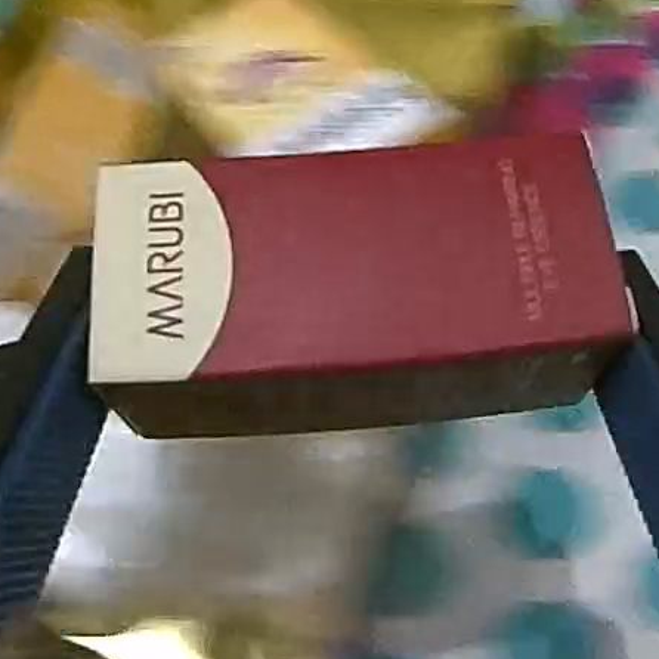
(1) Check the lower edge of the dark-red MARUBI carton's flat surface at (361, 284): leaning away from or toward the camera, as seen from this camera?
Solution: Toward the camera.
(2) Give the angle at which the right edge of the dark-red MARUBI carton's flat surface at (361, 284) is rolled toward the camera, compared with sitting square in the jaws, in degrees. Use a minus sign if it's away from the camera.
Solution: 1
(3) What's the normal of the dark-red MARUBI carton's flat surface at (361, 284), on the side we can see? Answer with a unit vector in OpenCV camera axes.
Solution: (-0.03, -0.31, -0.95)
